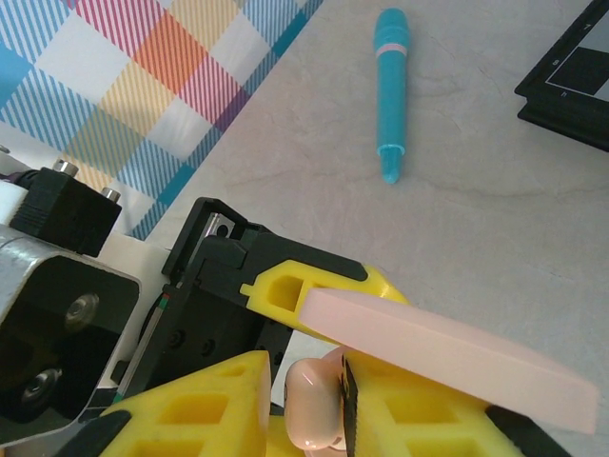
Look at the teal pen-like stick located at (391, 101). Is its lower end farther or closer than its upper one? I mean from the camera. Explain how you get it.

Ends: lower (392, 183); upper (390, 8)
Axis, upper to lower (right, down, forward): x=-0.07, y=0.95, z=-0.30
Result: closer

